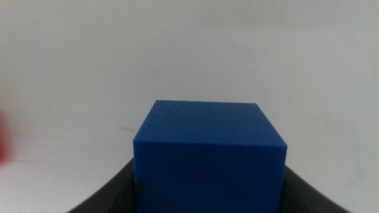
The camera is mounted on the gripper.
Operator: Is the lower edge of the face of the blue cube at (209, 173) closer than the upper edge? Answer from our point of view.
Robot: no
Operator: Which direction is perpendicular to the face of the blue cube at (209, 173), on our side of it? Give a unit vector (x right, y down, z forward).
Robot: x=-0.01, y=0.21, z=-0.98
